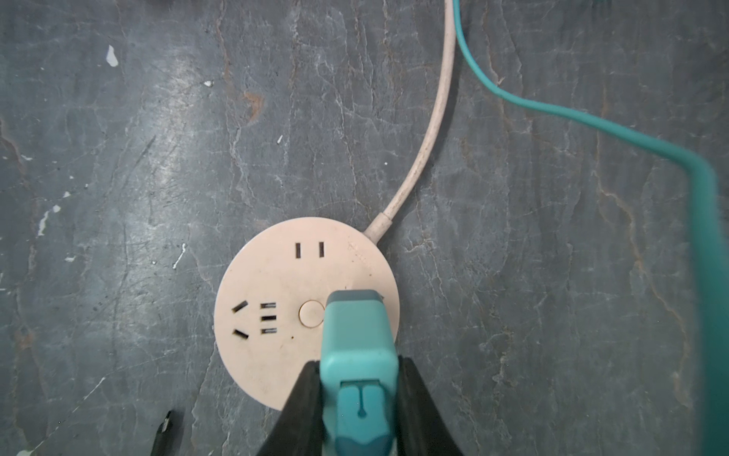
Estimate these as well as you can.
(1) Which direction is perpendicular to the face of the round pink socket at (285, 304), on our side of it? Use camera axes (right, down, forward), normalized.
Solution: (0.18, 0.00, -0.98)
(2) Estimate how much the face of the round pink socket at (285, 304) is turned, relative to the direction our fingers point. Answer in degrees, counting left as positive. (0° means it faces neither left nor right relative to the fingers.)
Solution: -9
